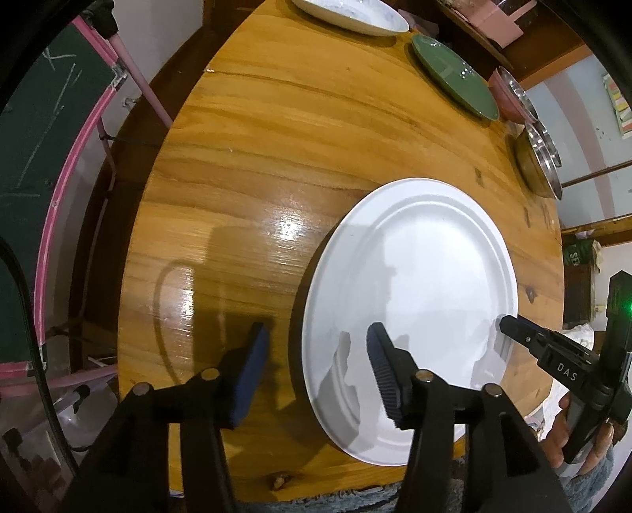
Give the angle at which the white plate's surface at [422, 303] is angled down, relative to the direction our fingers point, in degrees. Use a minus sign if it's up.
-19
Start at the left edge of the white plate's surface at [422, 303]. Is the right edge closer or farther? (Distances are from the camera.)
Farther.
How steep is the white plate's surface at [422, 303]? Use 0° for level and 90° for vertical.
2°.
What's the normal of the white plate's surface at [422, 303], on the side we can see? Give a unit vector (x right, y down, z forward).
x=0.30, y=-0.11, z=-0.95
